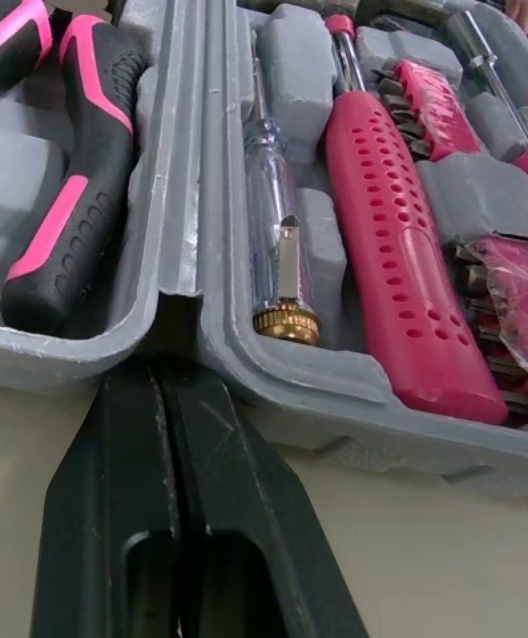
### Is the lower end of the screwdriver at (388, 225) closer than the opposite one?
Yes.

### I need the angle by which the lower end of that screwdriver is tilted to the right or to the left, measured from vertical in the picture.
15 deg to the right.

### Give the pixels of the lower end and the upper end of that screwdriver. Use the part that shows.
(441, 431) and (331, 16)

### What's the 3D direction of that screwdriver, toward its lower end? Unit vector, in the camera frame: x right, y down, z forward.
x=0.04, y=0.80, z=-0.60

